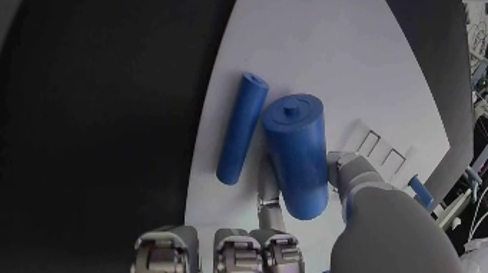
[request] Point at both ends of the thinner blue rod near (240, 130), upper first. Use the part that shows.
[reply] (258, 78) and (224, 183)
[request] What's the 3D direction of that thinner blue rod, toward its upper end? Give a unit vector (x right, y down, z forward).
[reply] x=0.34, y=-0.84, z=-0.41
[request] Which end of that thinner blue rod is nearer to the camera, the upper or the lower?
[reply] The upper end
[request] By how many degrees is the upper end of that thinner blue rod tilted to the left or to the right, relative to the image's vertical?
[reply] To the right by 18°
